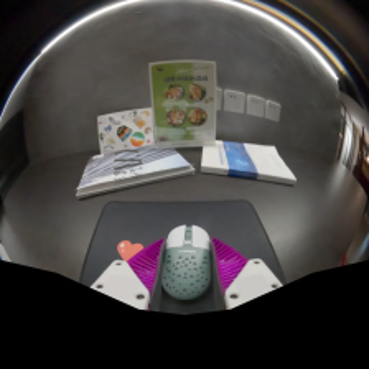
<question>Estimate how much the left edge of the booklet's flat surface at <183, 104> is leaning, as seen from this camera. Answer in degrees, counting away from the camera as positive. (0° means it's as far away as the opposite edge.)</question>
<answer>-4</answer>
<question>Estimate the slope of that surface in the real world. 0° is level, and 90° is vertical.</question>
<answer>90 deg</answer>
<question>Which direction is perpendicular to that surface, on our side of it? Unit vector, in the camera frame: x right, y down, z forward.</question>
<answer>[0.08, 0.57, -0.82]</answer>
